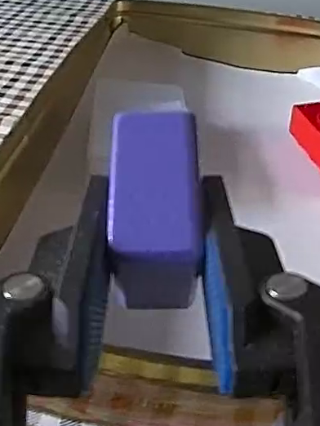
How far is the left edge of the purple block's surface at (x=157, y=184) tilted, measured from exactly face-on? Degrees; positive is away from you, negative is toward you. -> 3
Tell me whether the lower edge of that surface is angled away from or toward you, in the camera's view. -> toward
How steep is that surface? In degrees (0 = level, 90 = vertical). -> 24°
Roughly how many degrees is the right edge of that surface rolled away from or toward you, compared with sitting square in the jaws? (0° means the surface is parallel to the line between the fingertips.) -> toward by 4°
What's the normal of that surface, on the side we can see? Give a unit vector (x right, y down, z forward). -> x=-0.05, y=-0.43, z=-0.90
